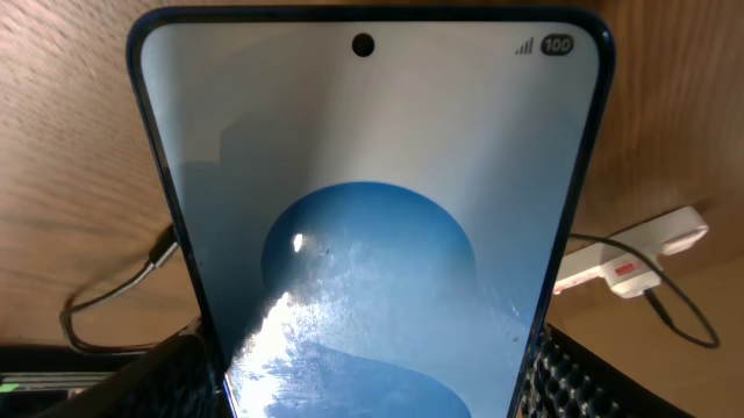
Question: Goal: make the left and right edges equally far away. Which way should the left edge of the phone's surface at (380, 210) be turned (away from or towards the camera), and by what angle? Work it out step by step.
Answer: Normal (right, down, forward): (-0.04, 0.44, -0.89)
Result: Turn it 1° towards the camera

